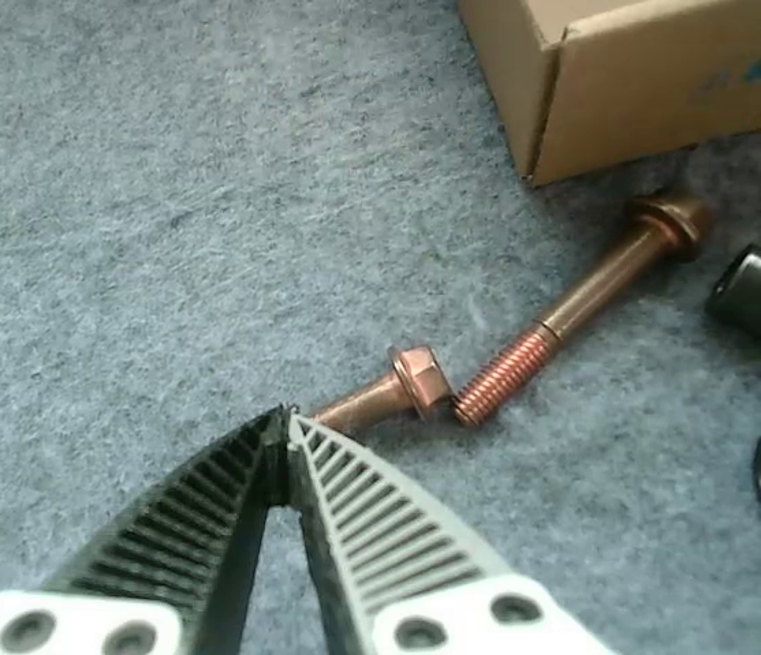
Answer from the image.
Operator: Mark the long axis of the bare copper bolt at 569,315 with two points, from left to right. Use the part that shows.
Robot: 459,419 and 695,196
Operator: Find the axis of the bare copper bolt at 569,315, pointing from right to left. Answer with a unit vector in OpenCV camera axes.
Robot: [-0.72, 0.69, -0.06]
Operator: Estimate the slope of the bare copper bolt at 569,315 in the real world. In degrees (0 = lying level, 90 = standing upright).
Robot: 4°
